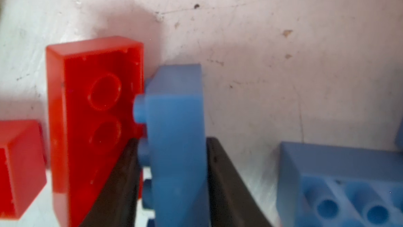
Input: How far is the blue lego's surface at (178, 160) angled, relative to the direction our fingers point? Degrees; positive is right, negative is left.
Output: -6
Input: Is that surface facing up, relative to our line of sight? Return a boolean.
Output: false
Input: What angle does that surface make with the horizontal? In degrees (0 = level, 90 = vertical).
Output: 2°
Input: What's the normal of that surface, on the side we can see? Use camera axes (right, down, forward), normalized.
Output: [0.03, 0.45, -0.89]
